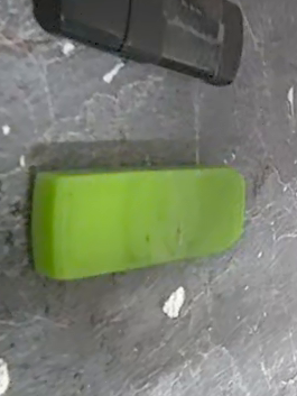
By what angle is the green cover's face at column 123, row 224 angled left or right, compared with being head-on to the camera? right by 47 degrees
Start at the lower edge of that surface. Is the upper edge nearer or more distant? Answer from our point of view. nearer
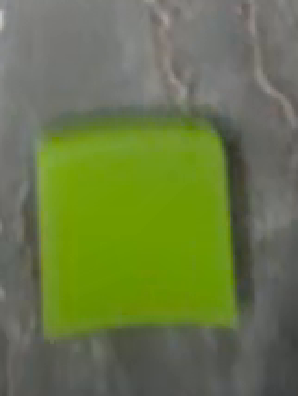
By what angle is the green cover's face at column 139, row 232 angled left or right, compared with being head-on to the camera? right by 4 degrees
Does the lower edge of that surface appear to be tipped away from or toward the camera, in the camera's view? away from the camera
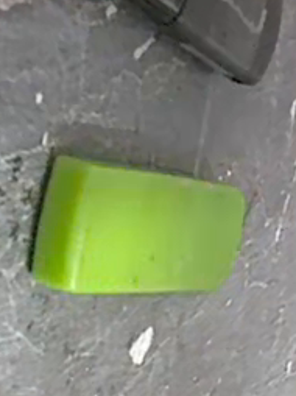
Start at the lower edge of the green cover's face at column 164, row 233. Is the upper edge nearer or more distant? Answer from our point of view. nearer
